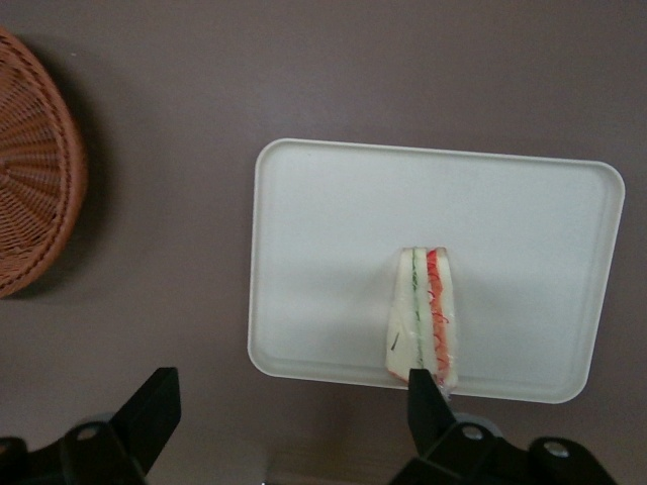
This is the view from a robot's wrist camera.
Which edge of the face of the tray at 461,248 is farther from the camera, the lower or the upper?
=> lower
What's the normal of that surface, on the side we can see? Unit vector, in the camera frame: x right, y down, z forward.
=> (-0.07, 0.15, -0.99)
